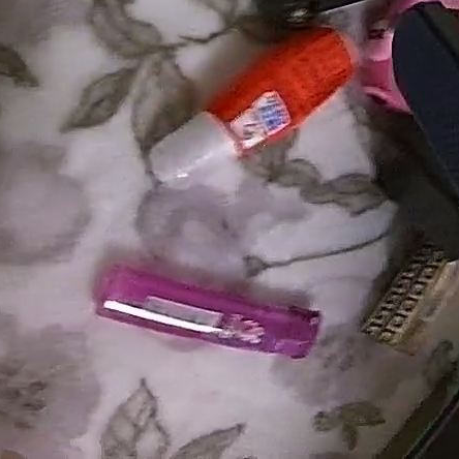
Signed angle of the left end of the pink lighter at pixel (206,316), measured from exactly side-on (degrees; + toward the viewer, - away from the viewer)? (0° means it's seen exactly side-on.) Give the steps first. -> Ends: left (98,287); right (316,337)
Axis, right to left (right, down, forward): [-0.86, -0.29, -0.43]
Result: 27
